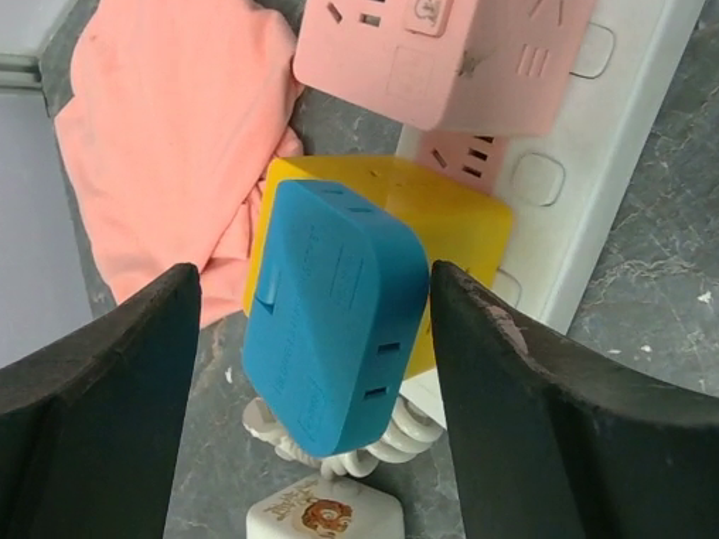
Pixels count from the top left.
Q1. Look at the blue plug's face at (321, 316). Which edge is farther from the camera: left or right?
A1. left

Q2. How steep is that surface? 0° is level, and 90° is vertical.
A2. 9 deg

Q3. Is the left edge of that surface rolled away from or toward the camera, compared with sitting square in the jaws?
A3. away

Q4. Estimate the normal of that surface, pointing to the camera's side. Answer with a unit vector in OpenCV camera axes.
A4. [-0.76, 0.06, -0.64]

